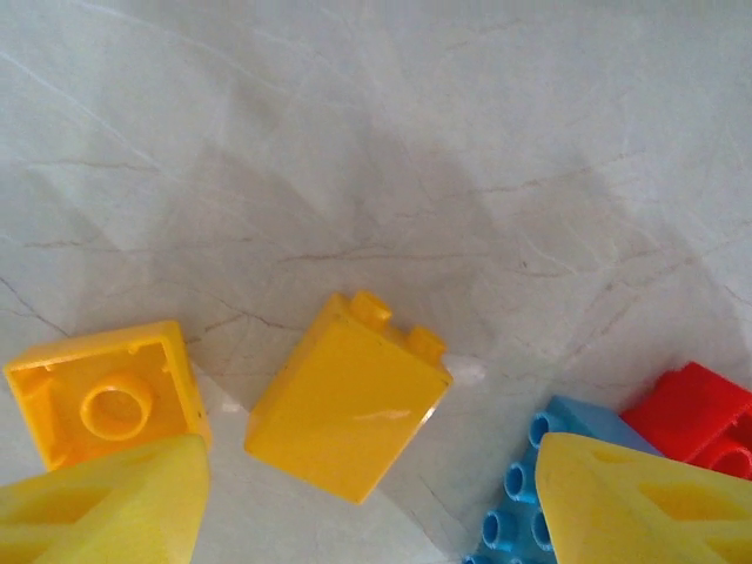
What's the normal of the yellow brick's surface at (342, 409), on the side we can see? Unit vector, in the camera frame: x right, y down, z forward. x=0.11, y=0.27, z=-0.96
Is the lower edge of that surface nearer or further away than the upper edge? Further away.
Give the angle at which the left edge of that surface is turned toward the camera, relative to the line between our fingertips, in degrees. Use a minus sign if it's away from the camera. 6
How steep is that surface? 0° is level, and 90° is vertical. 2 degrees.
